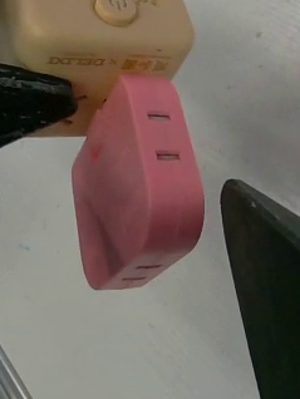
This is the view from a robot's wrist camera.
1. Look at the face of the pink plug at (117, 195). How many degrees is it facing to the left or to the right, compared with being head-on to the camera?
Left by 66°
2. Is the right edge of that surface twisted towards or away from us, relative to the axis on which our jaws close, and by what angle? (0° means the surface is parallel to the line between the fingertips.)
Towards by 66°
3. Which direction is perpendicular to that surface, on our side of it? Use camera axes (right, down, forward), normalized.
[-0.88, 0.03, -0.47]
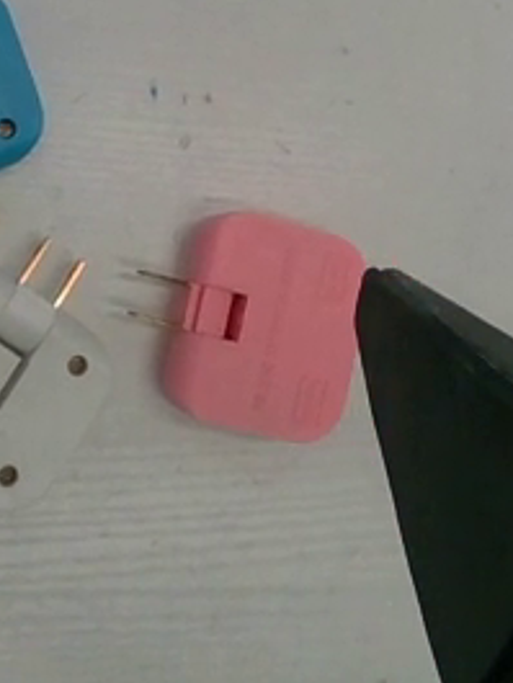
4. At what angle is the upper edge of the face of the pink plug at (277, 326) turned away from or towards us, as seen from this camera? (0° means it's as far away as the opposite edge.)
Towards by 5°
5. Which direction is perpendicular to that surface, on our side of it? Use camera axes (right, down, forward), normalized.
[0.39, 0.09, -0.92]
